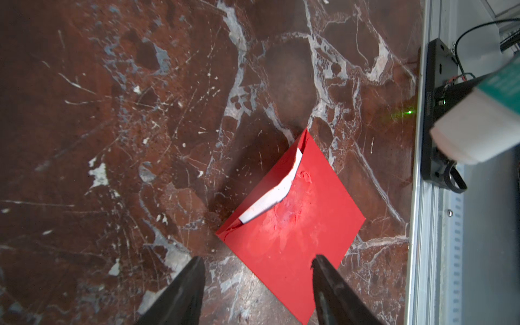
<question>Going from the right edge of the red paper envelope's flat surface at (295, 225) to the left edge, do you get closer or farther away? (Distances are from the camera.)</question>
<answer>closer</answer>
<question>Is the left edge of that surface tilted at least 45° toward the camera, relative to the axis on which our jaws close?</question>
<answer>no</answer>
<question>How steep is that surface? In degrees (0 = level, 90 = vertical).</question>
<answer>2°</answer>
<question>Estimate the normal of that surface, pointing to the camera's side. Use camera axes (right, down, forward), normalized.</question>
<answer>[0.44, -0.04, -0.90]</answer>
